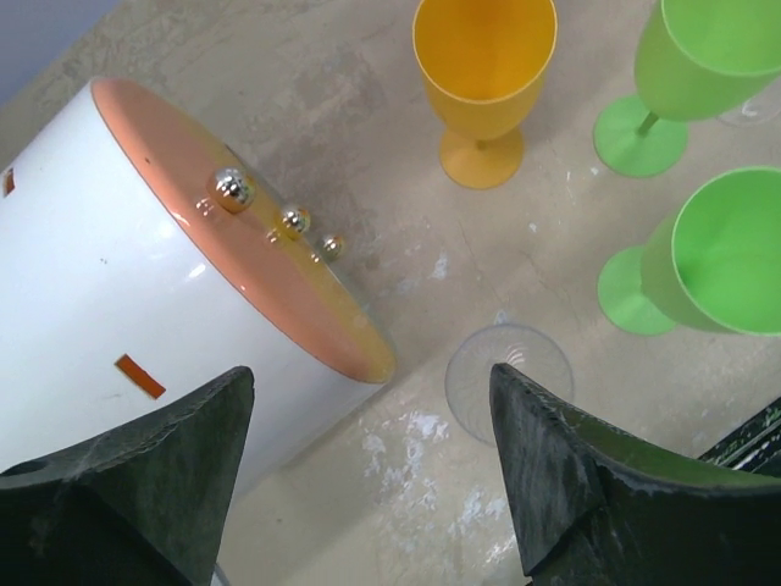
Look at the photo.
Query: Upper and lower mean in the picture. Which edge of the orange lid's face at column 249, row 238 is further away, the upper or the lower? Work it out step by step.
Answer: Normal (right, down, forward): x=0.76, y=-0.64, z=-0.13
Result: Upper
